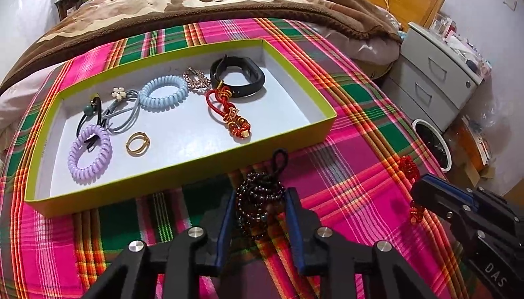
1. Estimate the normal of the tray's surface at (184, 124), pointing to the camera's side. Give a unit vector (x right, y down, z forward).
[0.14, -0.57, -0.81]
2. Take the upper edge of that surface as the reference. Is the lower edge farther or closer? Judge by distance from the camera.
Closer.
